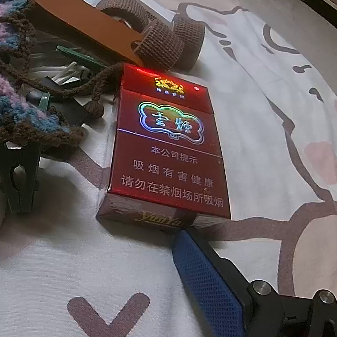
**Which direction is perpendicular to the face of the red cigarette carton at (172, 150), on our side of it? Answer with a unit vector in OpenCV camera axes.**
x=0.39, y=-0.56, z=-0.73

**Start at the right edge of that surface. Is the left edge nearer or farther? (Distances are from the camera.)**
Nearer

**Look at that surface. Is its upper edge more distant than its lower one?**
Yes

